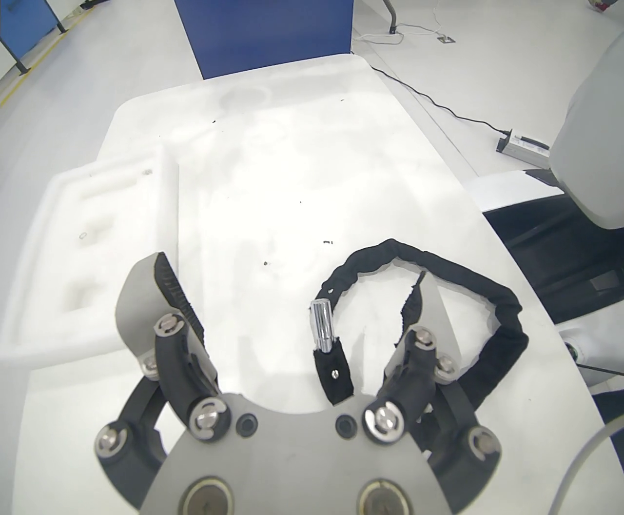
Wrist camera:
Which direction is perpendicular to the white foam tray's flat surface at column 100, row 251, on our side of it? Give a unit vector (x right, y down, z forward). [-0.03, -0.50, -0.87]
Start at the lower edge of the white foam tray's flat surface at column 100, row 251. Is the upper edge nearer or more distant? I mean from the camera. more distant
